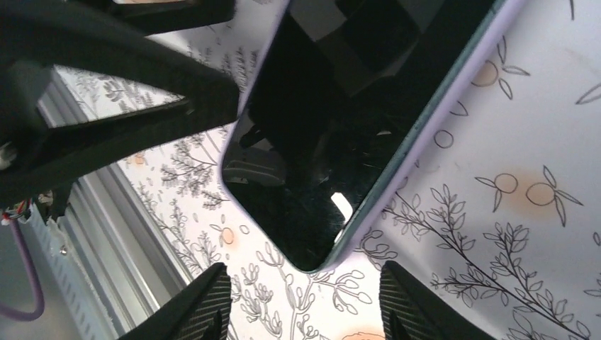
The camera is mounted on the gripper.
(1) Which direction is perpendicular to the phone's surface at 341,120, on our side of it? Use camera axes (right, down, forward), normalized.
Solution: (-0.56, 0.06, -0.83)
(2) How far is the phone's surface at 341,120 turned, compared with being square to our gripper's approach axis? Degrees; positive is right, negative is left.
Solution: -33
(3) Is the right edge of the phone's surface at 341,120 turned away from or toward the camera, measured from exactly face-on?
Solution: toward the camera
